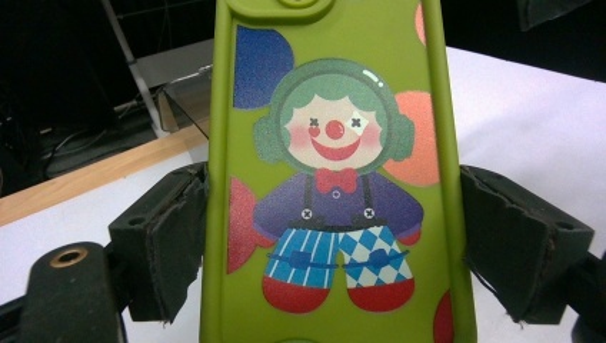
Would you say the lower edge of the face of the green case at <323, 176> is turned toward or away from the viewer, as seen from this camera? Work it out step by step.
Normal (right, down, forward): x=-0.01, y=-0.18, z=-0.98
Result: Toward the viewer
